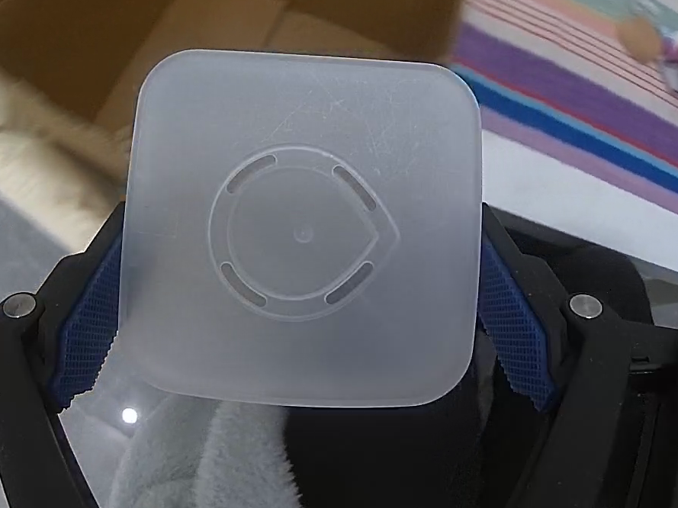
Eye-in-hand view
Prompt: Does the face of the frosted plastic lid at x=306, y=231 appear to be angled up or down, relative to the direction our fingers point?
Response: Up.

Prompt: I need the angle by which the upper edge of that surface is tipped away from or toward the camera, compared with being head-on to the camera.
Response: 3° toward.

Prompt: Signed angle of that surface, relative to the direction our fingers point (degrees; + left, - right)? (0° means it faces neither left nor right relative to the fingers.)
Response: 2

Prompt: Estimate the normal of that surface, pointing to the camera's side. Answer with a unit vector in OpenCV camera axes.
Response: [0.07, 0.09, -0.99]

